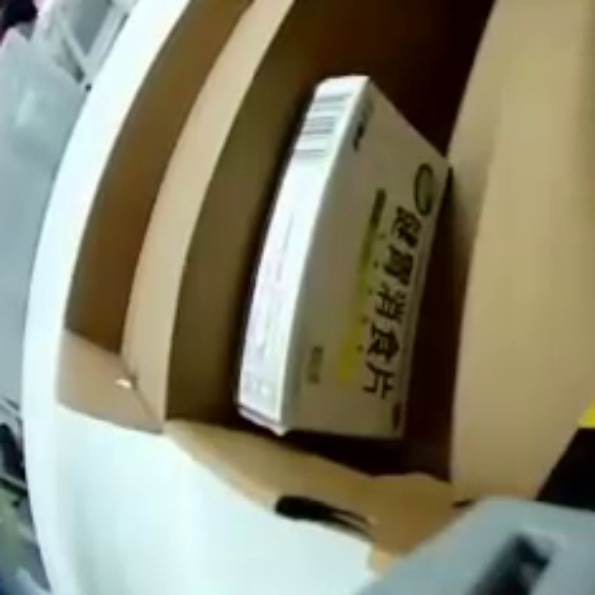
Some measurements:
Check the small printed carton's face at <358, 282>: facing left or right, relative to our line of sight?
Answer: right
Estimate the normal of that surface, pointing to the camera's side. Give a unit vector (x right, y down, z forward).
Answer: (0.65, 0.11, -0.75)
